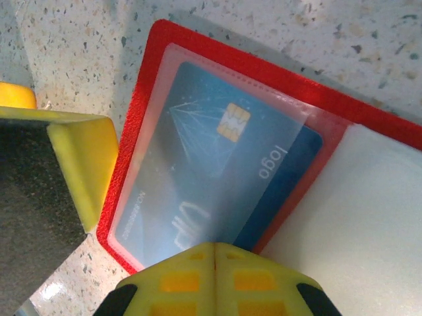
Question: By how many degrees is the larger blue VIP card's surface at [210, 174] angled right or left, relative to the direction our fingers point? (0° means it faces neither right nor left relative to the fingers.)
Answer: Left by 30°

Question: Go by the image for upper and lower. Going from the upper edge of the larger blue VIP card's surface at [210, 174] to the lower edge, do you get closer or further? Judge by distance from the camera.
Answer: Further

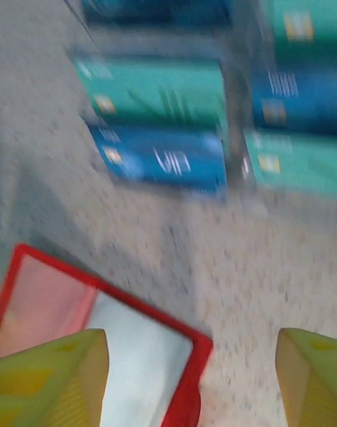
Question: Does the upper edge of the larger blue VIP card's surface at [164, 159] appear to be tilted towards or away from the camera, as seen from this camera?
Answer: Towards

